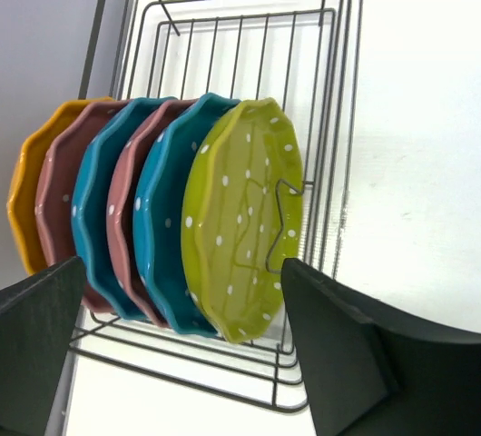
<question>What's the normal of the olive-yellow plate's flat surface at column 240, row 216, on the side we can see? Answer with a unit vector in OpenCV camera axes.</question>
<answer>(0.87, 0.09, -0.48)</answer>
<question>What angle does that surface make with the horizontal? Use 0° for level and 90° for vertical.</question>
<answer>74 degrees</answer>
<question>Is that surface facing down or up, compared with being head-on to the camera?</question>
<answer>Down</answer>
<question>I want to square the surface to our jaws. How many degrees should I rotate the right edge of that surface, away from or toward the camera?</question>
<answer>Turn it toward the camera by 54 degrees</answer>
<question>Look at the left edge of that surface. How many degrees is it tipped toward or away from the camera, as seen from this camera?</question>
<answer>Toward the camera by 61 degrees</answer>
